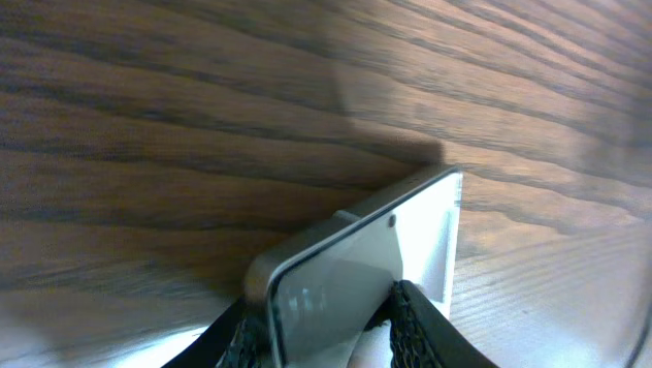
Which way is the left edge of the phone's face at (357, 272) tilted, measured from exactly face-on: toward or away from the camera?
Toward the camera.
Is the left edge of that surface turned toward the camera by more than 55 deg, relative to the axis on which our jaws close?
Nope.
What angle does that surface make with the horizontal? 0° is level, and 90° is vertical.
12 deg.
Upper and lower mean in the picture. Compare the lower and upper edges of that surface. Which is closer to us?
The upper edge.
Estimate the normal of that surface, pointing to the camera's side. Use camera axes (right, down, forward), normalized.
[0.63, 0.14, -0.76]
